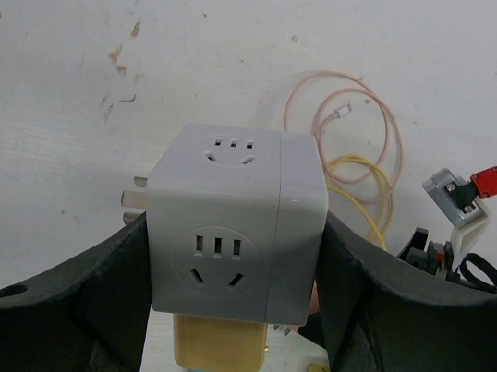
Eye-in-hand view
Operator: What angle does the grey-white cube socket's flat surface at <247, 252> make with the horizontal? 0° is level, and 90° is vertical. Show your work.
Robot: Normal (right, down, forward): x=-0.08, y=0.45, z=-0.89
Up: x=0.31, y=-0.04, z=-0.95
Result: 37 degrees
